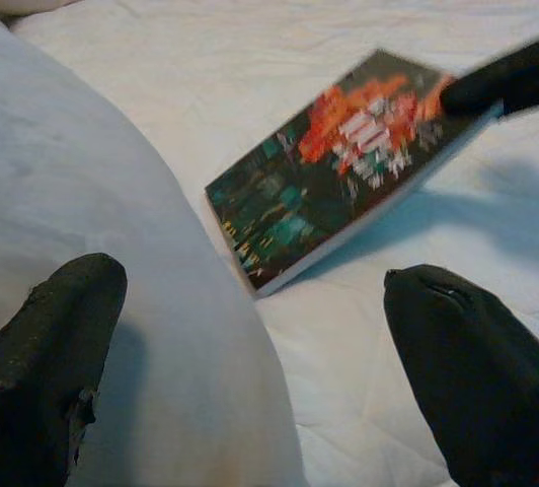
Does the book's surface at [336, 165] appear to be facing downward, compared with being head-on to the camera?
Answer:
Nope
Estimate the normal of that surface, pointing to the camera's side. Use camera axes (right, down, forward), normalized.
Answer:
(-0.53, -0.42, -0.74)
